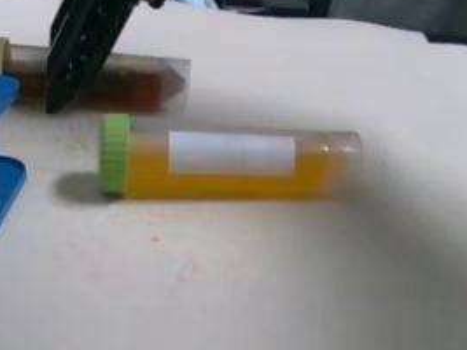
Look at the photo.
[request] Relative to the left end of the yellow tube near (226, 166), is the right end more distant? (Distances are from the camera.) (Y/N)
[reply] Y
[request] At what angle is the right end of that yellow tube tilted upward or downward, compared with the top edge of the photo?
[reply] down by 1 degree
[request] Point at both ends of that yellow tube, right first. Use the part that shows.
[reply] (359, 168) and (100, 164)
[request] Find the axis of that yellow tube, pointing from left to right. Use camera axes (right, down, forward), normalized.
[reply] x=0.95, y=0.03, z=0.30
